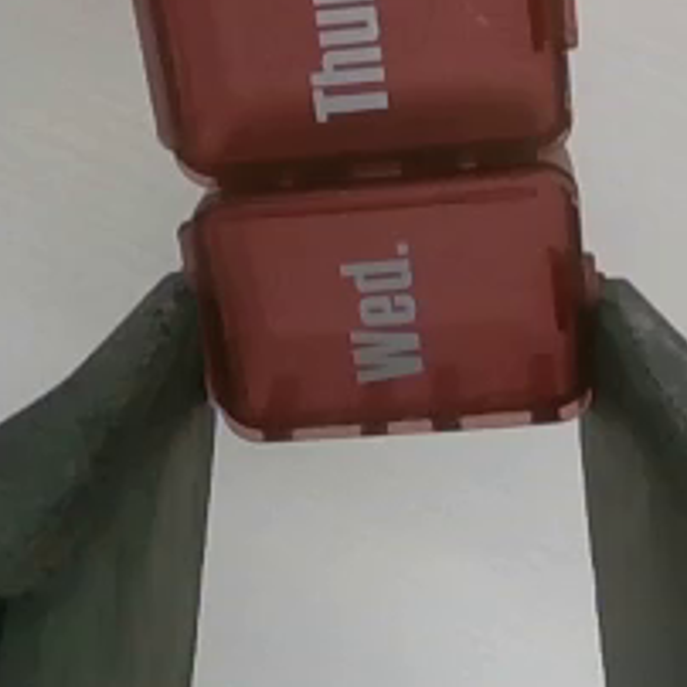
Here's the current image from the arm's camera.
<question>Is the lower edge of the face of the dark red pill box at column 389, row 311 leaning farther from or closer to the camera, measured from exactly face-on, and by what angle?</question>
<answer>Farther from the camera by 30 degrees</answer>
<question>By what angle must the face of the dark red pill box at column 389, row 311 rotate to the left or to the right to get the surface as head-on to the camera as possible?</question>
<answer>Turn it to the right by 5 degrees</answer>
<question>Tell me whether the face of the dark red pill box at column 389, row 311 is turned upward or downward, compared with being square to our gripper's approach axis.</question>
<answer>Upward</answer>
